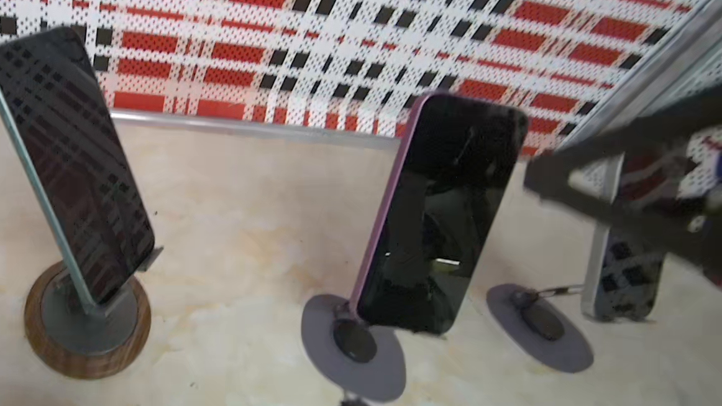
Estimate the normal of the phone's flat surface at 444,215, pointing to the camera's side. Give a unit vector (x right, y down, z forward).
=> [0.40, 0.35, -0.84]
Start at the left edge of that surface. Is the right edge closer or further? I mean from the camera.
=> Further.
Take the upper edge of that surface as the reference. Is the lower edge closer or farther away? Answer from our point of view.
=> Farther away.
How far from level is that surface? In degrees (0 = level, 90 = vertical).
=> 67 degrees.
